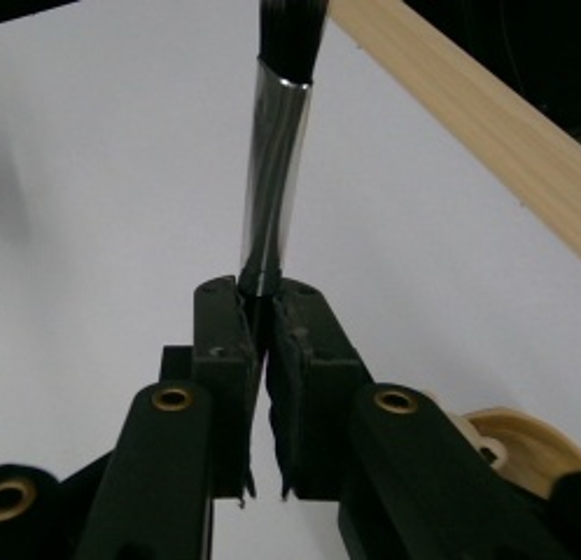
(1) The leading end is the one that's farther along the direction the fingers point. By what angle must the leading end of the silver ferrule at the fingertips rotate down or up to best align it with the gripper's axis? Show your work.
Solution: Ends: lower 258,296; upper 287,63
Axis, upper to lower (right, down, forward): [-0.13, 0.79, 0.60]
Fingers: [-0.17, -0.31, 0.94]
Result: Turn it 70° up
